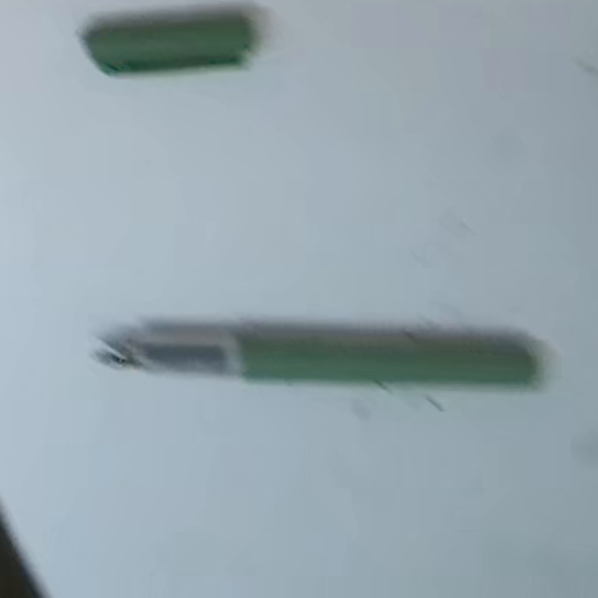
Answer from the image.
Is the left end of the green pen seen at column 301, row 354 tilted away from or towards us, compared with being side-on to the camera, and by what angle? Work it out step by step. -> Ends: left column 95, row 344; right column 544, row 364
Axis, right to left (right, down, forward): [-0.99, 0.09, -0.08]
Result: 4° towards
